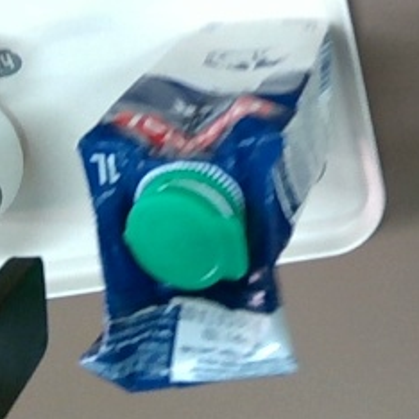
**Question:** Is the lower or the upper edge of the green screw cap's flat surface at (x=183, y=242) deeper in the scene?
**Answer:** Lower

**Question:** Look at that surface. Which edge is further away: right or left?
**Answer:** Left

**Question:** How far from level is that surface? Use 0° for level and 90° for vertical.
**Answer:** 4 degrees

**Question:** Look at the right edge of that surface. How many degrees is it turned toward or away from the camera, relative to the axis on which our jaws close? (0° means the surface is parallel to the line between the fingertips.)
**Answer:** Toward by 8 degrees

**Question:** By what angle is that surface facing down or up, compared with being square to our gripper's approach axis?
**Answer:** Down by 6 degrees

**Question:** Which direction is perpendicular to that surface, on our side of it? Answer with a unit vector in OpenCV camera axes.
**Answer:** (-0.25, 0.45, -0.85)

